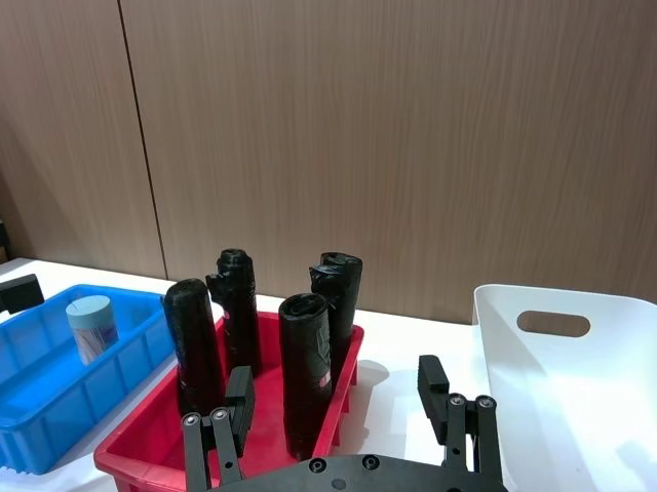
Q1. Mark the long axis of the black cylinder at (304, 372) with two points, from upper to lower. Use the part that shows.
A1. (304, 294) and (303, 459)

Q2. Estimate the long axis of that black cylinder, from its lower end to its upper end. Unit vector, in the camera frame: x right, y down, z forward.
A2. (0.03, -0.93, -0.37)

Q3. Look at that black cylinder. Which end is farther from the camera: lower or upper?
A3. the lower end

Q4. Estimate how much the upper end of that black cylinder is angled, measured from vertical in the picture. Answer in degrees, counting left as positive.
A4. 0

